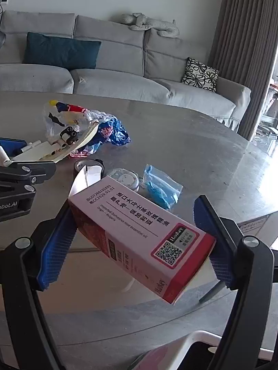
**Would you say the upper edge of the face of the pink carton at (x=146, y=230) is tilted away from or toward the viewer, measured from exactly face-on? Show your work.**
Normal (right, down, forward): [0.03, -0.69, -0.72]
Result: away from the viewer

